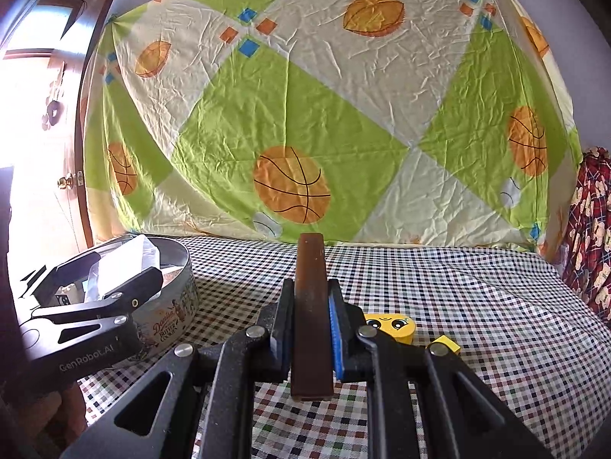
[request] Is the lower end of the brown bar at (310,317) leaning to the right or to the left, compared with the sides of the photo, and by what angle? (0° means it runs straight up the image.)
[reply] 0 degrees.
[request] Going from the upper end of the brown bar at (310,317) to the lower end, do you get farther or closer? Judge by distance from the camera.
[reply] Closer.
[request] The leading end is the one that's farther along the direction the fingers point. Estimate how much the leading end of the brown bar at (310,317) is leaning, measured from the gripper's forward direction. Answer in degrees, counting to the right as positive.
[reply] 0
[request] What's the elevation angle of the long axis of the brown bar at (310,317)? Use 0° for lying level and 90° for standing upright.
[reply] 22 degrees.
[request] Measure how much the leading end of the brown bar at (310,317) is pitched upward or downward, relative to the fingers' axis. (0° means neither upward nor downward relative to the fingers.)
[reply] Up by 24 degrees.
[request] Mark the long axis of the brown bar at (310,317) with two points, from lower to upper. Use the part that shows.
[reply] (310,400) and (310,233)
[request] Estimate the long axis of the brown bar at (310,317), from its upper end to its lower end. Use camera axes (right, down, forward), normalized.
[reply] x=-0.02, y=0.63, z=-0.77
